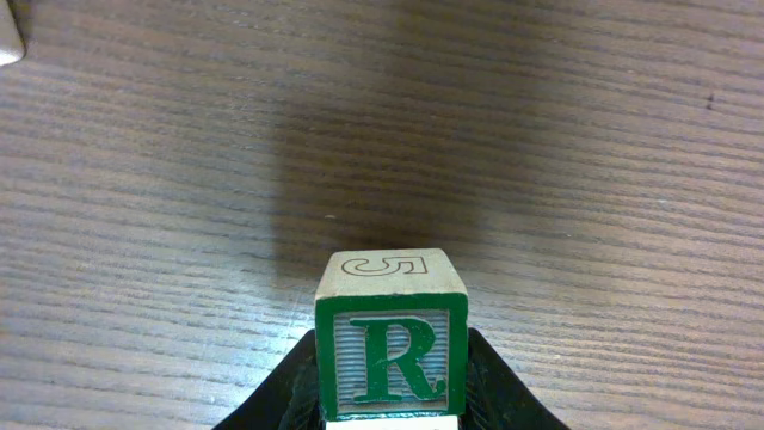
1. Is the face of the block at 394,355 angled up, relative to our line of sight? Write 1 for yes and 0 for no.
0
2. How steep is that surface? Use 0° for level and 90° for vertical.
3 deg
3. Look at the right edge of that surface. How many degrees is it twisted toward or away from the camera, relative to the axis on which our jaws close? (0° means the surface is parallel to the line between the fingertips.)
1 deg away from the camera
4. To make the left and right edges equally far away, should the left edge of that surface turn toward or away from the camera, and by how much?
turn it 3 deg away from the camera
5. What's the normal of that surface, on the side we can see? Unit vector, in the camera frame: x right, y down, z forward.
x=0.02, y=0.14, z=-0.99
